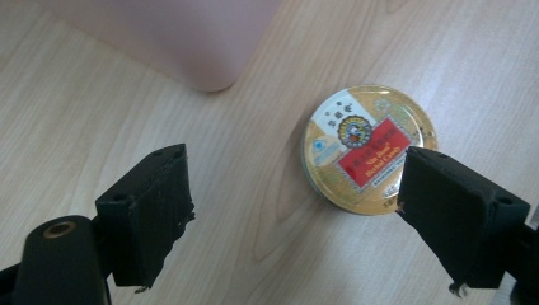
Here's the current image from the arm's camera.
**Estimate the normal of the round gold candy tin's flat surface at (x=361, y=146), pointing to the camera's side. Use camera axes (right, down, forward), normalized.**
x=-0.07, y=-0.12, z=-0.99

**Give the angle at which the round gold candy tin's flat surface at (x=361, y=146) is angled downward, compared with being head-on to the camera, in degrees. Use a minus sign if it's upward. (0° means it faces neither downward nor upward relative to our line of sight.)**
-8

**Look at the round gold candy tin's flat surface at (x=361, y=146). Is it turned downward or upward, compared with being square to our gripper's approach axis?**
upward

